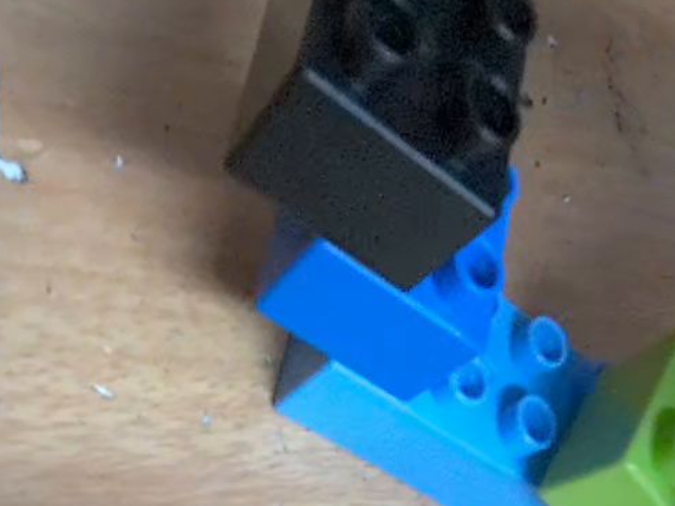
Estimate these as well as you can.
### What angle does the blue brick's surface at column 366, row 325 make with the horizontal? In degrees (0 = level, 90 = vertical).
88°

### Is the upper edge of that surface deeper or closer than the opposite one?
closer

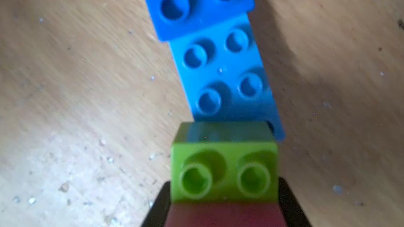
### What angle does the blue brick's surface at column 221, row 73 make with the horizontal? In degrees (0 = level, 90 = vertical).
3°

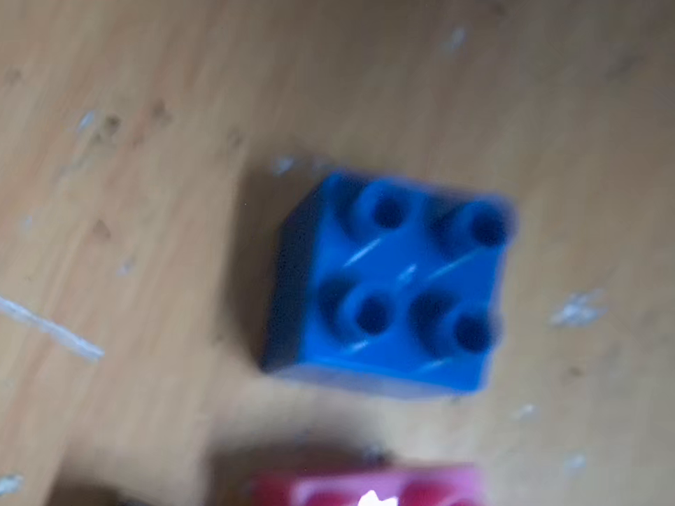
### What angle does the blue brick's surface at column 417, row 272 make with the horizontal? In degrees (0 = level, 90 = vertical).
3°

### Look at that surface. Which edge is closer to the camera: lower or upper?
the lower edge

